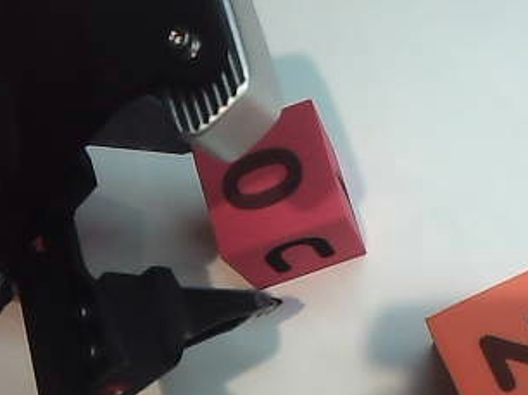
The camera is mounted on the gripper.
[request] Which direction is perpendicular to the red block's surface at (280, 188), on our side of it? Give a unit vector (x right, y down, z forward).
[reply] (-0.27, -0.33, -0.91)
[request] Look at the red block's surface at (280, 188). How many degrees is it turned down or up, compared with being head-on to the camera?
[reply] Up by 20°
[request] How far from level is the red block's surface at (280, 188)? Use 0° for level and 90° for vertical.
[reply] 1°
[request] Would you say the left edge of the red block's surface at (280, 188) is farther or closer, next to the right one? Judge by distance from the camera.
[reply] Farther
